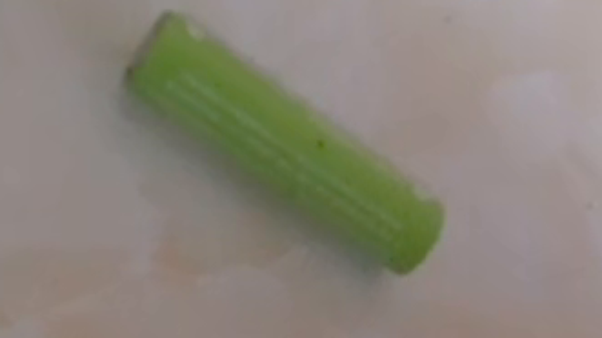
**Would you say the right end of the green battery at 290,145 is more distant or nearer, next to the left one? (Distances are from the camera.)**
More distant

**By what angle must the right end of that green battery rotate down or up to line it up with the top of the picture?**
Turn it up by 36°

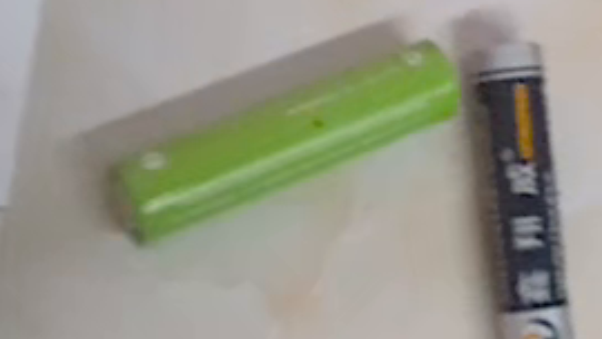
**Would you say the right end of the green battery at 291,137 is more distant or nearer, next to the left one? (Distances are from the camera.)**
More distant

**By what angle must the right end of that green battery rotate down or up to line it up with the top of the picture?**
Turn it down by 24°

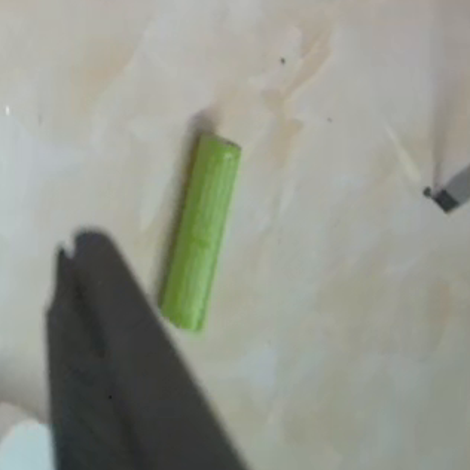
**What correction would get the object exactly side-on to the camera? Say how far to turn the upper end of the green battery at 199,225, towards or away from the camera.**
Turn it away from the camera by 9°

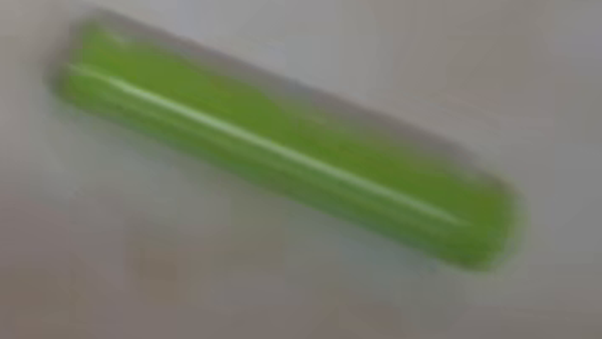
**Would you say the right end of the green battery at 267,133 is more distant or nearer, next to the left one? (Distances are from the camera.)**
More distant

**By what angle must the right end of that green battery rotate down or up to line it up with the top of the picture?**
Turn it up by 23°

